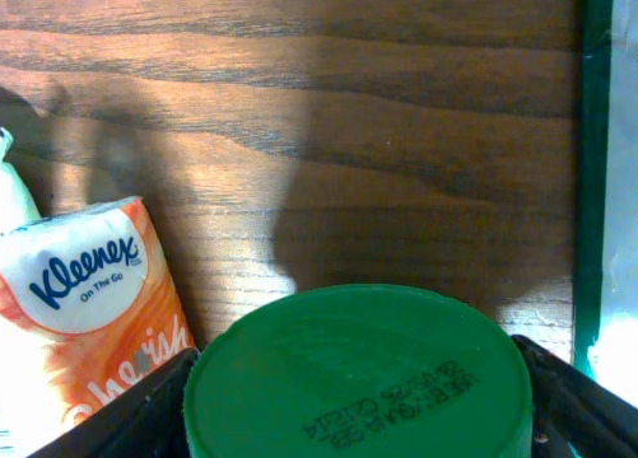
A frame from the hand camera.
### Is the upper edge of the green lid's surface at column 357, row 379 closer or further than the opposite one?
Further

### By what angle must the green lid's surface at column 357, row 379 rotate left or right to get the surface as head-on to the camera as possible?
Turn it 3 degrees right

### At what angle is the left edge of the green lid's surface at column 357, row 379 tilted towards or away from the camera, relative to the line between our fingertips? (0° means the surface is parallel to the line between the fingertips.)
3 degrees away from the camera

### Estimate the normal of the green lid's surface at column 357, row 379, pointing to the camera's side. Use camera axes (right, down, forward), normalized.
[-0.09, -0.86, -0.50]

